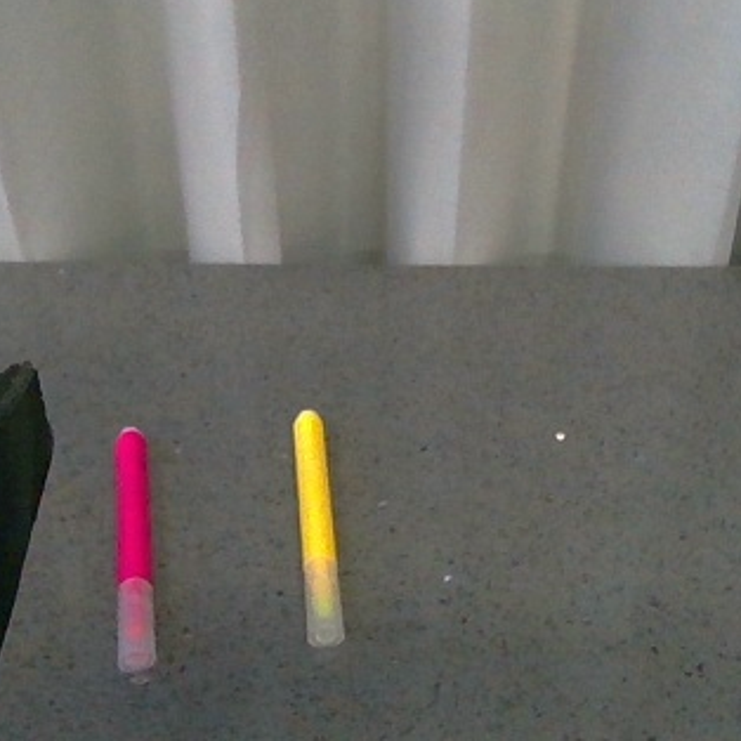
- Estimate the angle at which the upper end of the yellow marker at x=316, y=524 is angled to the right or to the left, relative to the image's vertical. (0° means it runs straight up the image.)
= 5° left.
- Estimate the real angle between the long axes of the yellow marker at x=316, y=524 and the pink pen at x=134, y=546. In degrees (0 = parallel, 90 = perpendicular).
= 7°.
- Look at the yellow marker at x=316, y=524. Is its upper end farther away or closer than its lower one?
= Farther away.
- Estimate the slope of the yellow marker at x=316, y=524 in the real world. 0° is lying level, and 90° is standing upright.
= 5°.
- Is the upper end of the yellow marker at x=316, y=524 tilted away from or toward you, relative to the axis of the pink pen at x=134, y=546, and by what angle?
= 0°.
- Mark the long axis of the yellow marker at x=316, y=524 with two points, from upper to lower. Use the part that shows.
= x=307, y=411 and x=326, y=646
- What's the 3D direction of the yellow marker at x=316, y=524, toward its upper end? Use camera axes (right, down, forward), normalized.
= (-0.11, -0.69, 0.71)
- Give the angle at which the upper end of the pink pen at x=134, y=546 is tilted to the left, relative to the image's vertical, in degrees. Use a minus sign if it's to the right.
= 2
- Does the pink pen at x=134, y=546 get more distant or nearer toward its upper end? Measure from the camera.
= More distant.
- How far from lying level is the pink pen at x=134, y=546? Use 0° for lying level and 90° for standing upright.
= 5°.
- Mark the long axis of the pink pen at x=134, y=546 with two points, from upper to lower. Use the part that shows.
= x=131, y=428 and x=138, y=674
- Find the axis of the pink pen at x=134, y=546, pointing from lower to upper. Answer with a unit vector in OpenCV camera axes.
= (-0.23, -0.68, 0.70)
